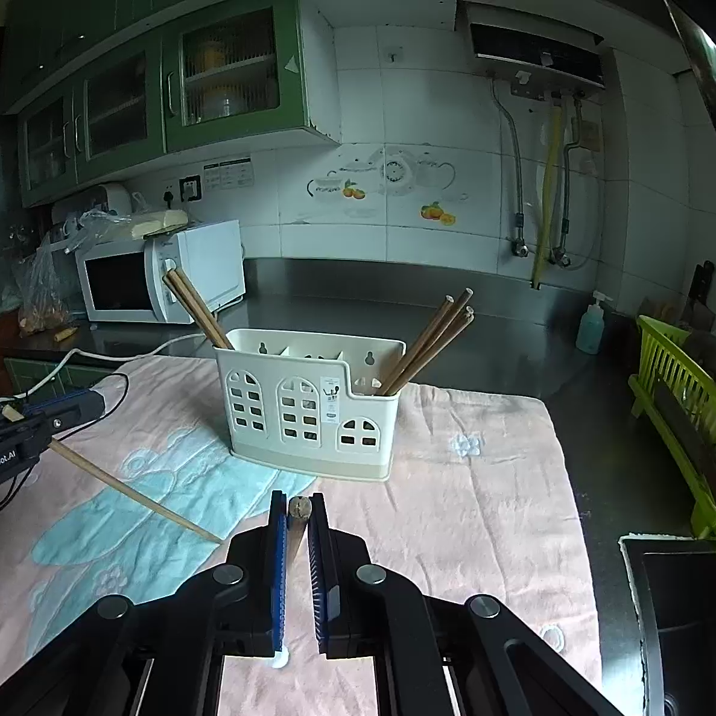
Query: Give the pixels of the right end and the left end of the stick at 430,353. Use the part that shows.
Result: 473,310 and 385,395
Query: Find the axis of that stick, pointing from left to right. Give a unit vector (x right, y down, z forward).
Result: (0.46, -0.55, -0.69)
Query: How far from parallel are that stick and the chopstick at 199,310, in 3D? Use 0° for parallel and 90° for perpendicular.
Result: 52°
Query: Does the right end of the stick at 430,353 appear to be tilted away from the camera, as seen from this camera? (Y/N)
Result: N
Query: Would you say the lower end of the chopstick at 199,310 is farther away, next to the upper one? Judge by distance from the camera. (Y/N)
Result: Y
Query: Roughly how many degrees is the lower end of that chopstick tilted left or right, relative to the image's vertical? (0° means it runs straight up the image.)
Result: 36° right
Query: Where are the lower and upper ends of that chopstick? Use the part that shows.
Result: 228,351 and 169,269
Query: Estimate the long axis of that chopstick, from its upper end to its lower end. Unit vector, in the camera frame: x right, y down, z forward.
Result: (0.38, 0.76, 0.52)
